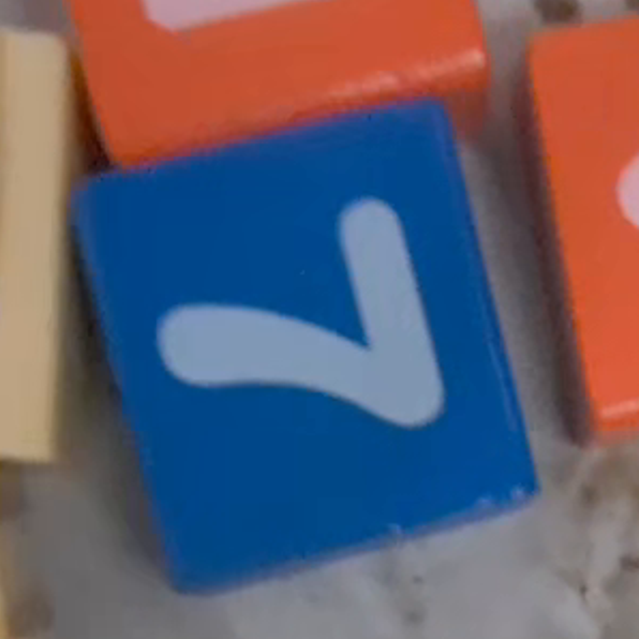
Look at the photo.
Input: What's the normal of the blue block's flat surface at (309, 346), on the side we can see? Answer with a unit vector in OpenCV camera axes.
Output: [-0.07, -0.18, -0.98]
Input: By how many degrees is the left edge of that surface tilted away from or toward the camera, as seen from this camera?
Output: 4 degrees away
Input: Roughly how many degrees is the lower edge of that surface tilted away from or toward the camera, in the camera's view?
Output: 9 degrees toward
